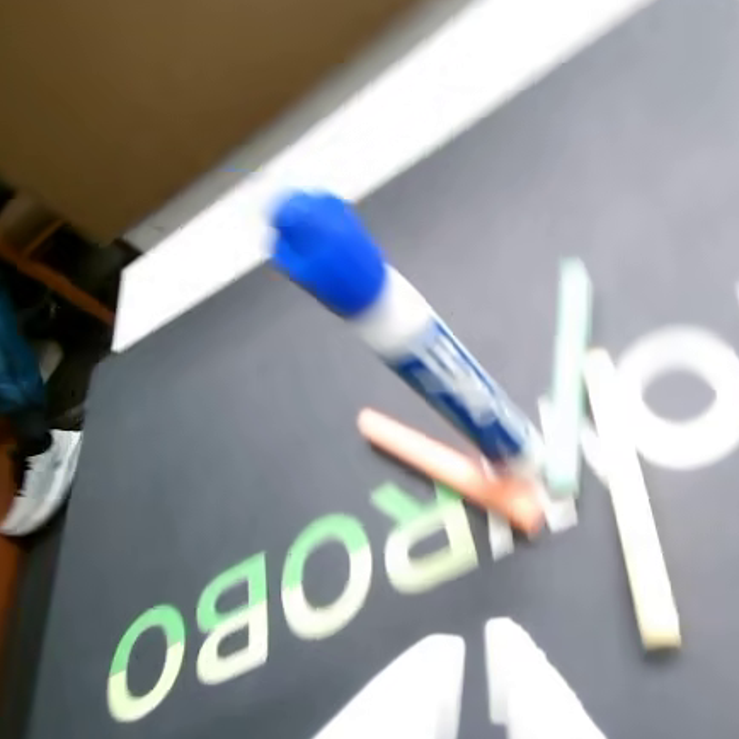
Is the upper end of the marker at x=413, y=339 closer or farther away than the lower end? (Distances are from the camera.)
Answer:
closer
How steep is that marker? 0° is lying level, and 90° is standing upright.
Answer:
86 degrees
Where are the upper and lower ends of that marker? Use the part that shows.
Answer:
x=282, y=201 and x=538, y=470
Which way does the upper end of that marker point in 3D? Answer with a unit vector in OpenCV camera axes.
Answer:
[-0.57, -0.51, -0.64]
